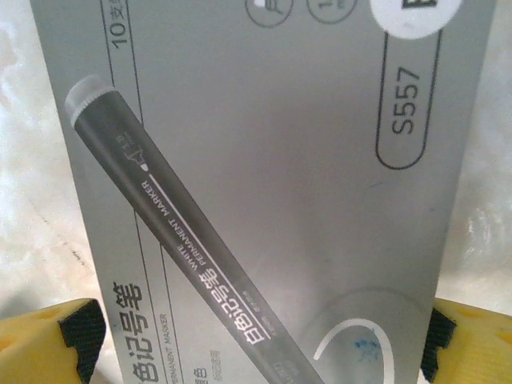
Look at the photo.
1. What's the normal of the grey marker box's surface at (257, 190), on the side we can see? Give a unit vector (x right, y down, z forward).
[-0.14, 0.34, -0.93]
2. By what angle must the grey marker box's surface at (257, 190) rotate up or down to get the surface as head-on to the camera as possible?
Turn it 20 deg up.
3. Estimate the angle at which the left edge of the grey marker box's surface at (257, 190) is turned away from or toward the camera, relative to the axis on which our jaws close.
8 deg away.
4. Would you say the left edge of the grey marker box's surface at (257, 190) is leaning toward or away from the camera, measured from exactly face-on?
Away.
